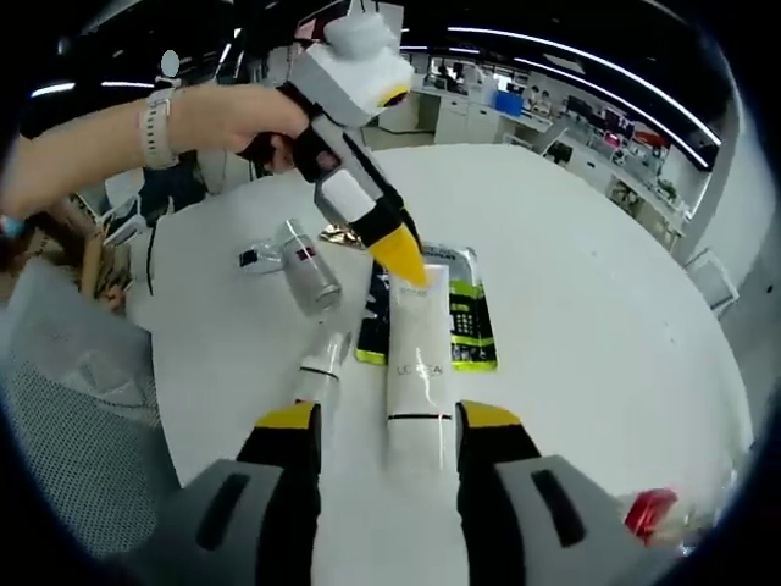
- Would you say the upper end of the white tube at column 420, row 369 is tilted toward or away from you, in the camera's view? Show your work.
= Ends: upper column 417, row 266; lower column 420, row 472
Axis, lower to upper (right, down, forward): [0.05, -0.70, 0.71]
Result: away
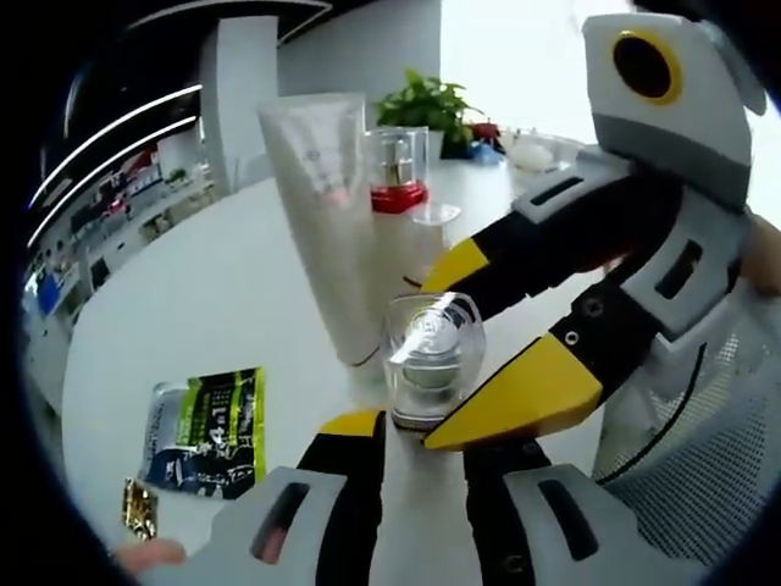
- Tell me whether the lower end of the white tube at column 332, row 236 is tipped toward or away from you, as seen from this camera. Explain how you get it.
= Ends: lower column 371, row 380; upper column 309, row 91
Axis, upper to lower (right, down, forward): [0.11, 0.80, 0.58]
Result: away
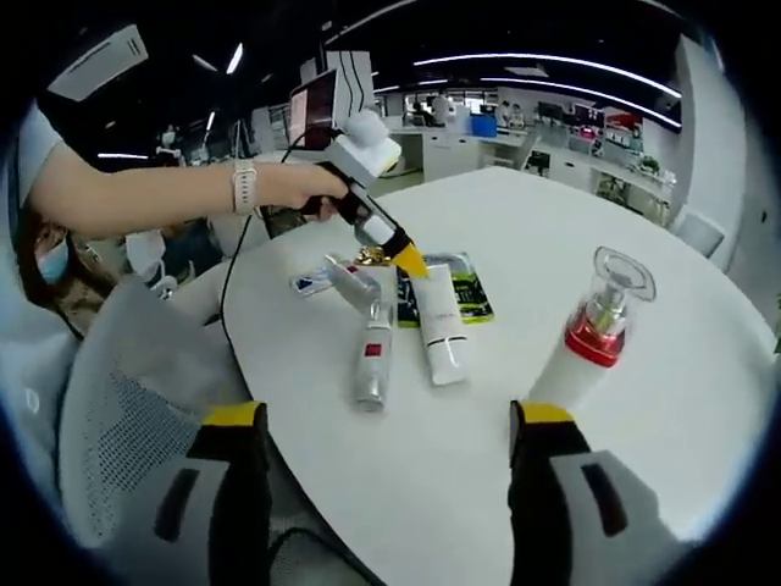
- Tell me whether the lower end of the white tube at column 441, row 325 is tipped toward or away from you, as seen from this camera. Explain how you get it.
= Ends: lower column 451, row 383; upper column 429, row 266
Axis, upper to lower (right, down, forward): [-0.02, 0.60, -0.80]
Result: toward
